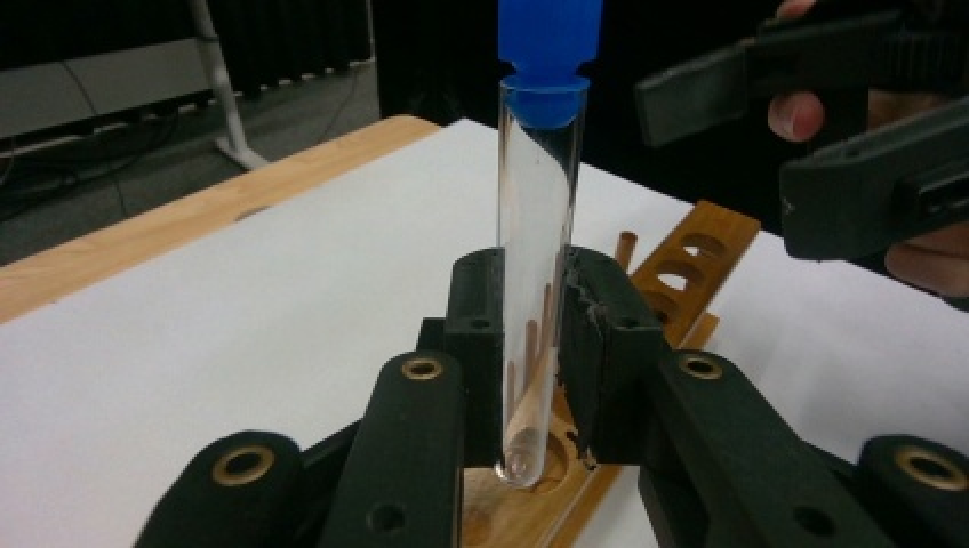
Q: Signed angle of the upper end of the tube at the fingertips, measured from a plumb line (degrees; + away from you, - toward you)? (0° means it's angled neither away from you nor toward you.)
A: 11
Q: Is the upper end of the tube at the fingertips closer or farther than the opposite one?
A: Closer
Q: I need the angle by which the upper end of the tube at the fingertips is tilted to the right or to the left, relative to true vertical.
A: Left by 5 degrees
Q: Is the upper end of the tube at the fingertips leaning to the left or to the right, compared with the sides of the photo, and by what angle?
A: Right by 3 degrees
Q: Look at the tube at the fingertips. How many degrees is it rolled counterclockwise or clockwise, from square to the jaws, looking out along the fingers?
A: 0 degrees
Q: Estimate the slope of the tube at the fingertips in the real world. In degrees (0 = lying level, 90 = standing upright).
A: 78 degrees
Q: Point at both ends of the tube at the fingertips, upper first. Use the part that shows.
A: (542, 76) and (522, 487)
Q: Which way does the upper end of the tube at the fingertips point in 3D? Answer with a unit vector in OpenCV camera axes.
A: (-0.01, -0.88, -0.48)
